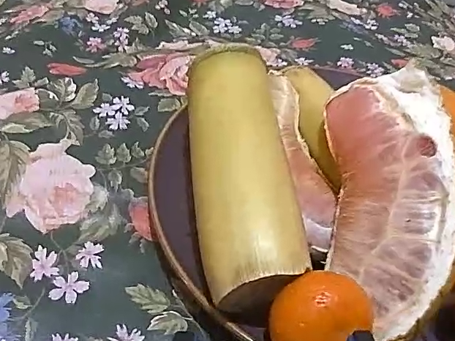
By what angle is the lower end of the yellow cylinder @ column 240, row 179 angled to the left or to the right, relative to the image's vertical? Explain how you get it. Ends: lower column 262, row 312; upper column 220, row 47
Result: right by 9 degrees
